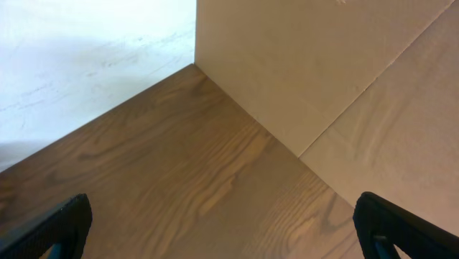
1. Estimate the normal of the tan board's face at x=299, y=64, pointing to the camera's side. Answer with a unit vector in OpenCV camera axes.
x=-0.71, y=0.55, z=-0.43
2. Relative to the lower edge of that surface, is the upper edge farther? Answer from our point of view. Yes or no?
No.
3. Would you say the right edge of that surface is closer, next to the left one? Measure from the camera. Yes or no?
Yes.
